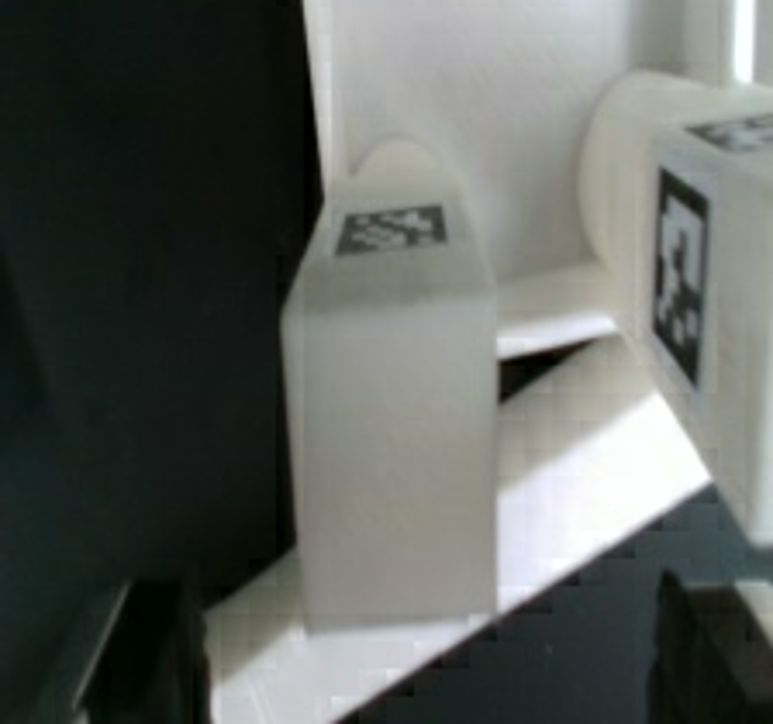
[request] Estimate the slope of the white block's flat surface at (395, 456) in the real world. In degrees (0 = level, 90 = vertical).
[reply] 2°
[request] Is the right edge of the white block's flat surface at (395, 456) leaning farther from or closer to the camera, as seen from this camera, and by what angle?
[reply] Closer by 1°
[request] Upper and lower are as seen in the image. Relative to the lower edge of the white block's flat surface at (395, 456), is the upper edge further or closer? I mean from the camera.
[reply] Closer
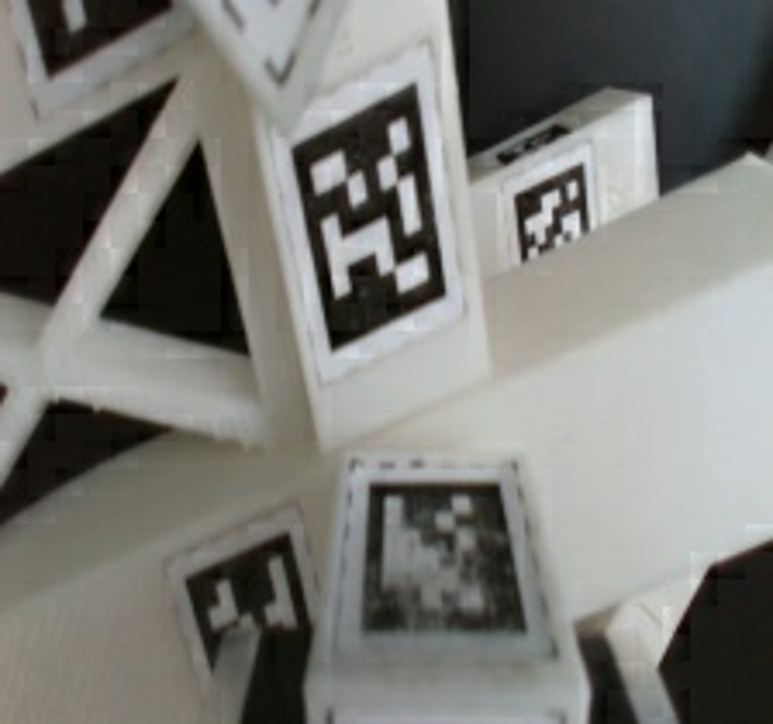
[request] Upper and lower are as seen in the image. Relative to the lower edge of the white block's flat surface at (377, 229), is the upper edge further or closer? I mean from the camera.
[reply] Closer
